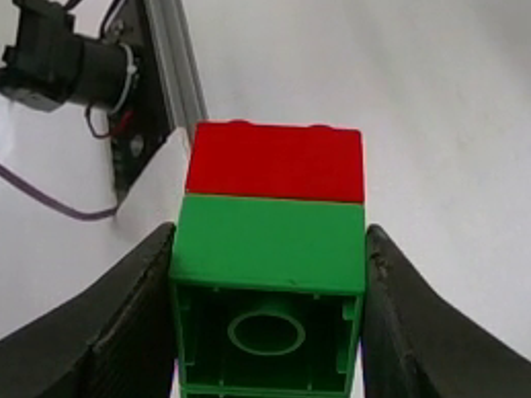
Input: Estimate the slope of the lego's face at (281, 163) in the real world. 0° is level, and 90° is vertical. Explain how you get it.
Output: Normal (right, down, forward): x=0.00, y=-0.68, z=-0.74
Up: x=-0.82, y=-0.16, z=-0.55
Result: 59 degrees
